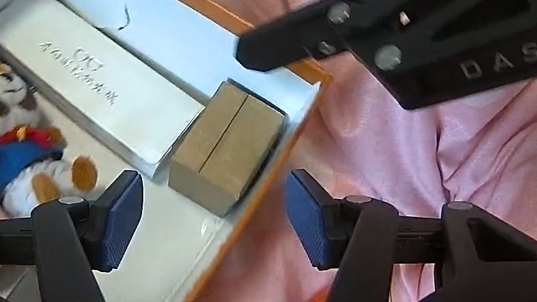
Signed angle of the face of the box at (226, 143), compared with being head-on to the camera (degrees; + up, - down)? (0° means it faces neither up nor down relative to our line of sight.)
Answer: 21
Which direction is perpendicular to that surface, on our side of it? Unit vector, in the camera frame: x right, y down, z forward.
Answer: x=0.09, y=-0.34, z=-0.94
